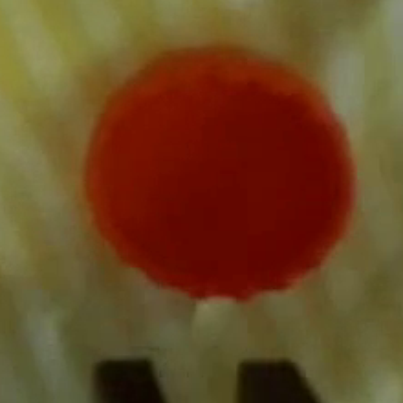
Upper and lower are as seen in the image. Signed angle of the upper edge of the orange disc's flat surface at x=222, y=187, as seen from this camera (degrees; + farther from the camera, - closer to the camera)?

-21

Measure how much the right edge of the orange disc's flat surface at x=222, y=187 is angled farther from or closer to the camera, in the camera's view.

farther by 6°

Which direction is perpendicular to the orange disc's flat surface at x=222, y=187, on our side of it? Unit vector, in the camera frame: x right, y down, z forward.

x=0.09, y=0.36, z=-0.93

